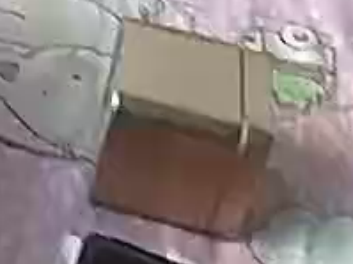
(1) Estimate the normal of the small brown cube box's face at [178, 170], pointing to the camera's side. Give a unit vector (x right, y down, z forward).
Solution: x=-0.07, y=0.61, z=-0.79
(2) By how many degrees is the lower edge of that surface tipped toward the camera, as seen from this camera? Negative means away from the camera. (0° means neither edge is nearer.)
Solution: -39
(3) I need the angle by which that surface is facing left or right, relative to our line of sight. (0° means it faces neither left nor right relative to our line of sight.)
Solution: Left by 5 degrees.
